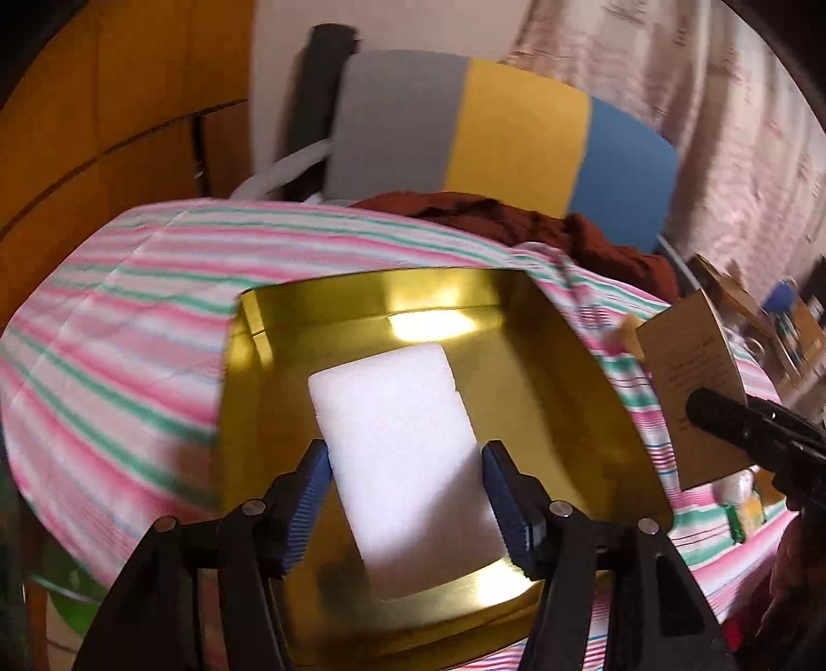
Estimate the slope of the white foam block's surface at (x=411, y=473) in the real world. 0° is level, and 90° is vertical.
22 degrees
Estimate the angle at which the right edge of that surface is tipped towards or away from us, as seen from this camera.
Away by 6 degrees
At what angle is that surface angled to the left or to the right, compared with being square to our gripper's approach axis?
Right by 5 degrees
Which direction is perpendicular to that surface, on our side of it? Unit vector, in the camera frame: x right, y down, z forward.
x=0.11, y=-0.37, z=-0.92
